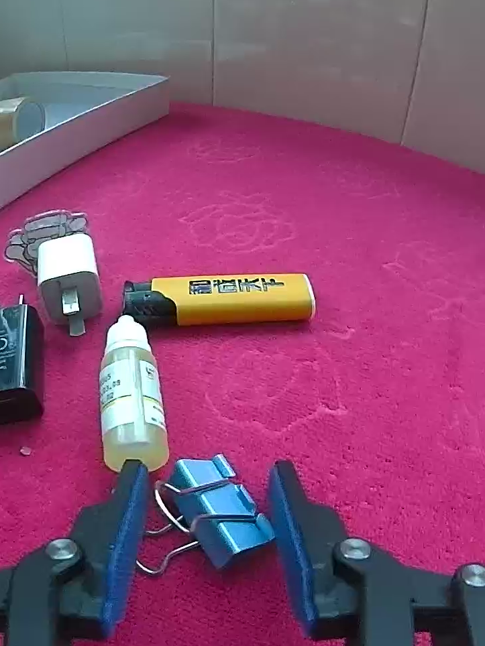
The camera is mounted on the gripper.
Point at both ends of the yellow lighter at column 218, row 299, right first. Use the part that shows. column 314, row 298 and column 122, row 303
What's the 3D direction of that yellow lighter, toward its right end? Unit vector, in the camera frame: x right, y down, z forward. (0.99, -0.03, 0.10)
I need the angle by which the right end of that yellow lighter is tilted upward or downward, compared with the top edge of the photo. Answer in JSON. {"direction": "up", "degrees": 2}
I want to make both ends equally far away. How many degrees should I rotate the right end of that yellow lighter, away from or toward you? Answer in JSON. {"turn": "toward", "degrees": 3}
